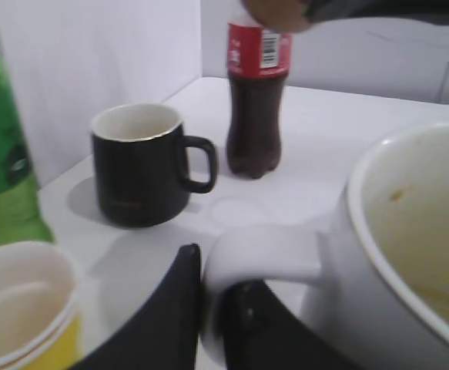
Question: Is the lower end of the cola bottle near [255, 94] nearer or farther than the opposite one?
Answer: farther

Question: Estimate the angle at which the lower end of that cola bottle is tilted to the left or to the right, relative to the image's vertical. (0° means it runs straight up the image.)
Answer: to the left by 1 degree

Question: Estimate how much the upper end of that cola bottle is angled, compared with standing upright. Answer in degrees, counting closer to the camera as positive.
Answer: 4

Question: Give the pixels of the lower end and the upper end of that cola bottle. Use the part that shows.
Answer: [254, 178] and [256, 0]

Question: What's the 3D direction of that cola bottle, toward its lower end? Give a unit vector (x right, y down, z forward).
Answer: x=0.04, y=0.79, z=0.61

